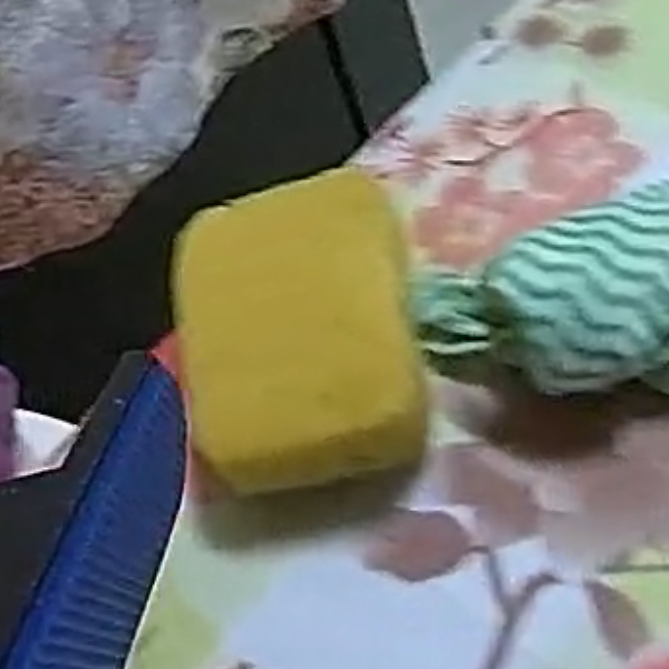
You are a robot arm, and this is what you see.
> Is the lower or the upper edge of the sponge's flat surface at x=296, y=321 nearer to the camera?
the lower edge
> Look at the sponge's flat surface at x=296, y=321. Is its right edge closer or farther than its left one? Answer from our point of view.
closer
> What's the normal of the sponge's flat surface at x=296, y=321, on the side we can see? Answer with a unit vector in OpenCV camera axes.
[-0.31, -0.50, -0.81]
